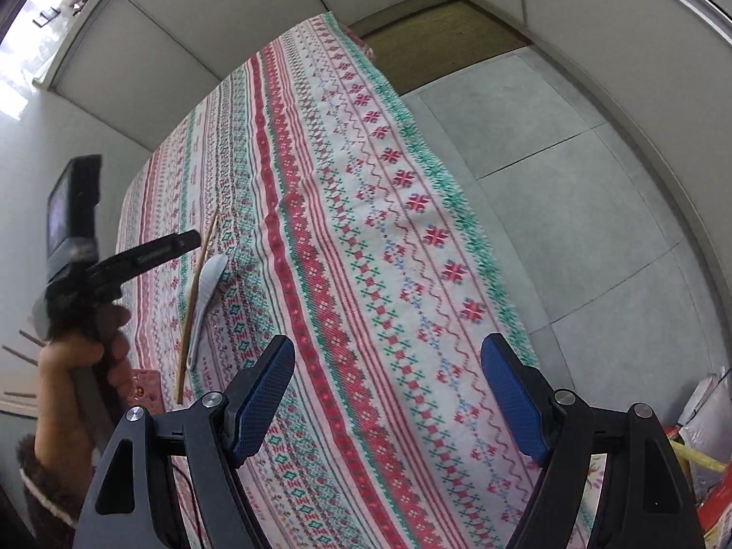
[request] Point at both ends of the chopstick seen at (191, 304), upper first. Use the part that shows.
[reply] (217, 207) and (178, 404)
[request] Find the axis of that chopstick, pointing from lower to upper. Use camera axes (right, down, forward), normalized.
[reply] (0.18, -0.97, 0.18)
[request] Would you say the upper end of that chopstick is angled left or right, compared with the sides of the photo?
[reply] Right
